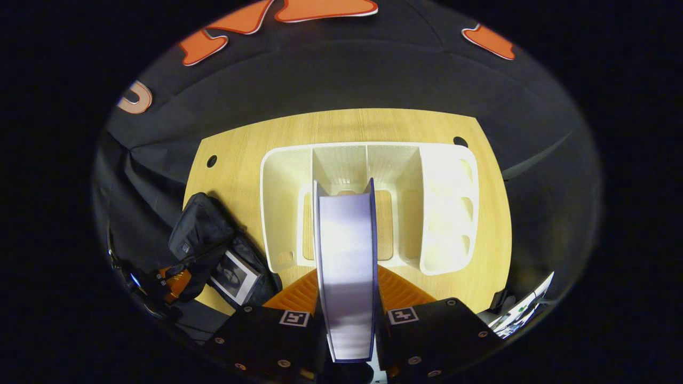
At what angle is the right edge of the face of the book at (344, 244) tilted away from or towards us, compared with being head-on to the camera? towards us by 1 degree
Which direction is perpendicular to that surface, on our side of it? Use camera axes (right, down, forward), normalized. [-0.04, -0.25, -0.97]
